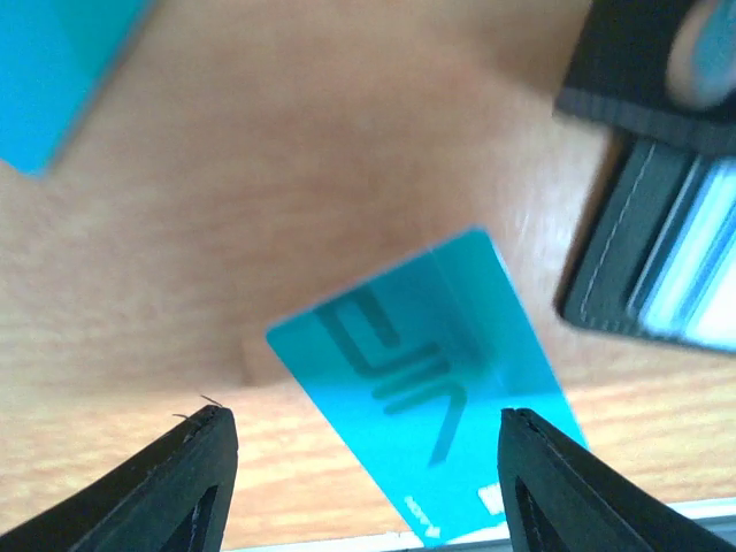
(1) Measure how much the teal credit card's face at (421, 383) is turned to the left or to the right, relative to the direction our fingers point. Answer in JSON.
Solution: {"direction": "none", "degrees": 0}
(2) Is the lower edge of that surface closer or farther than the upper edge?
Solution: farther
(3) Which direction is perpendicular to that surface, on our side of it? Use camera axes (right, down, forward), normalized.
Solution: (-0.02, 0.44, -0.90)
